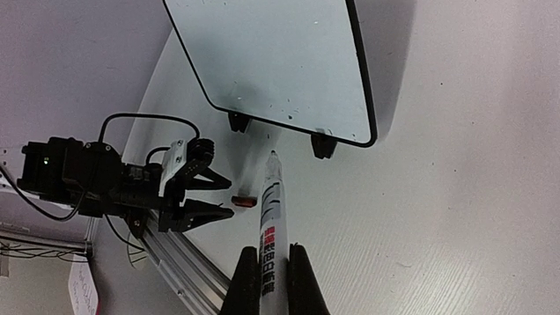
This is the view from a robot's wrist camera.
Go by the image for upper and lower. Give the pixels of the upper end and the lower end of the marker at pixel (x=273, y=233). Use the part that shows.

(x=273, y=151) and (x=273, y=314)

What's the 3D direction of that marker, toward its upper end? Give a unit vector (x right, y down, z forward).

(-0.02, -0.48, 0.88)

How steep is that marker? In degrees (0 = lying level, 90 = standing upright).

36 degrees

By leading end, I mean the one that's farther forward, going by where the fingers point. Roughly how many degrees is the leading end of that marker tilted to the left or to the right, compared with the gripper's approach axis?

0 degrees

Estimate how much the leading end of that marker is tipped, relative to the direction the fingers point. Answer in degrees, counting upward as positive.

-8

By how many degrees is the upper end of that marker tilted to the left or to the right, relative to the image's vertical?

0 degrees

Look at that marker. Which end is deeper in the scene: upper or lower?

Upper

